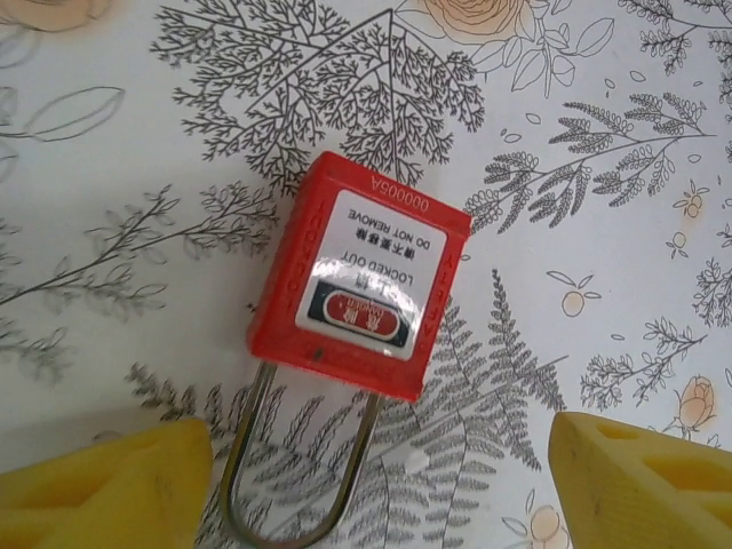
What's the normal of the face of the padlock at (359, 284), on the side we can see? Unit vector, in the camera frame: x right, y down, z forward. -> (0.34, 0.01, -0.94)
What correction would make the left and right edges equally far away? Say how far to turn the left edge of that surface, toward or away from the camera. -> turn it away from the camera by 19°
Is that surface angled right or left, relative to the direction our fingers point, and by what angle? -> right by 23°
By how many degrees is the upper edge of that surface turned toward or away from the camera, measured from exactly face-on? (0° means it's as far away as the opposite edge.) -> toward the camera by 2°
